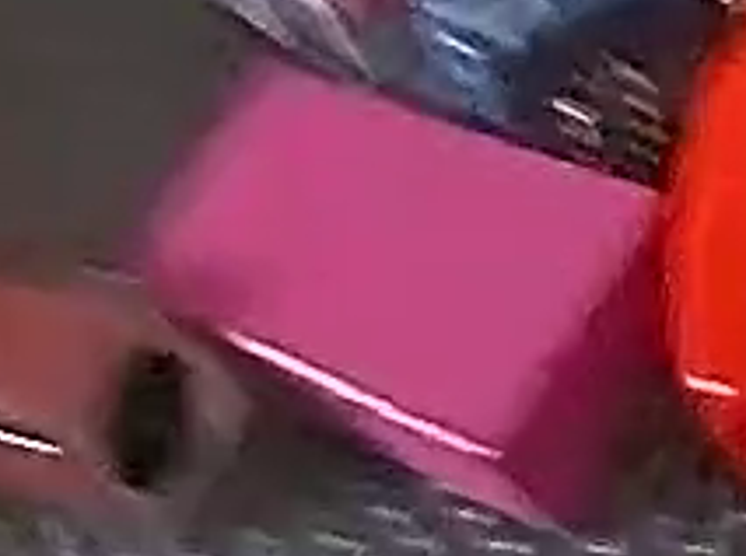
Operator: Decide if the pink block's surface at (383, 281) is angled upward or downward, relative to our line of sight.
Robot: upward
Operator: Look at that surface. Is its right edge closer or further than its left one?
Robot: closer
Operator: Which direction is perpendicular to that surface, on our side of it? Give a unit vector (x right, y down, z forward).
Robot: [-0.54, -0.54, -0.64]
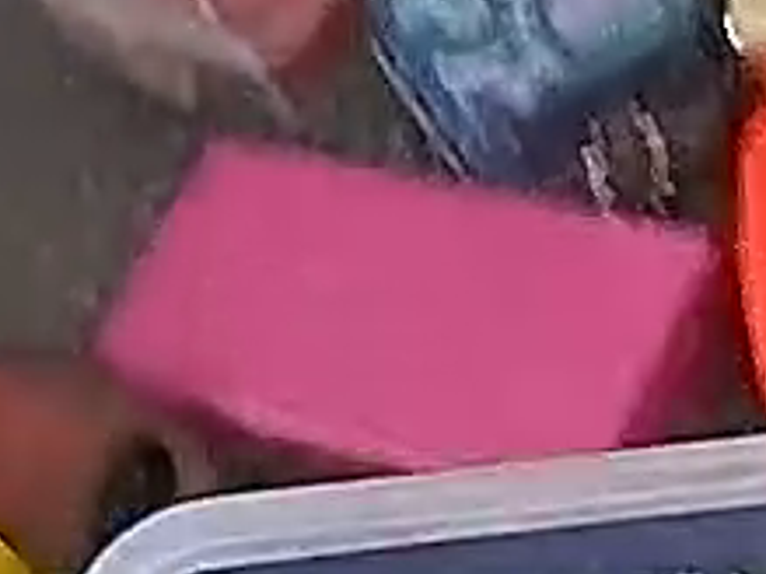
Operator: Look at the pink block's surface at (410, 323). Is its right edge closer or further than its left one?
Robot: closer
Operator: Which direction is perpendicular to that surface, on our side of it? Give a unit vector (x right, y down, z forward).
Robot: [-0.36, -0.56, -0.75]
